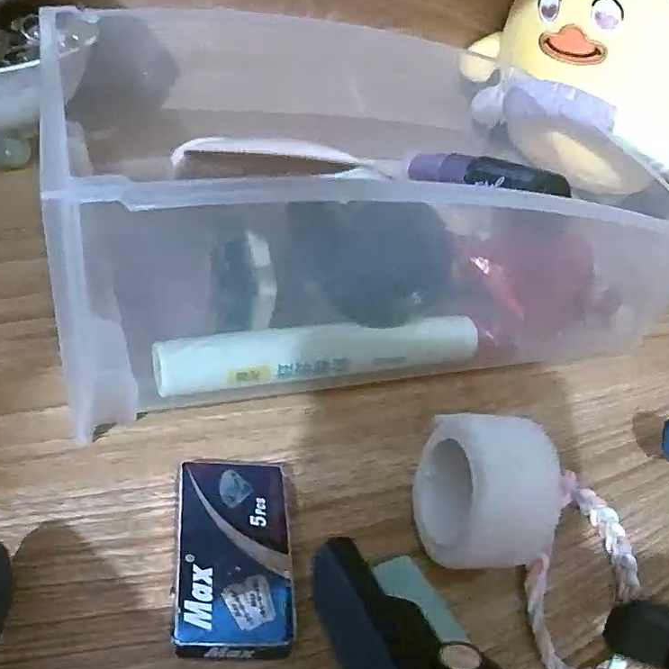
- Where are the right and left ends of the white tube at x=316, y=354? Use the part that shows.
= x=478, y=340 and x=153, y=369
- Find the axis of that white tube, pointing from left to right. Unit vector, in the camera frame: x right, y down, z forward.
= (0.88, -0.07, 0.48)
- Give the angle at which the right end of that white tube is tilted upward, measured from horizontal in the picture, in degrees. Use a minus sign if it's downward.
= 5
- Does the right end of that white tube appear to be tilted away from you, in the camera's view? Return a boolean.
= true
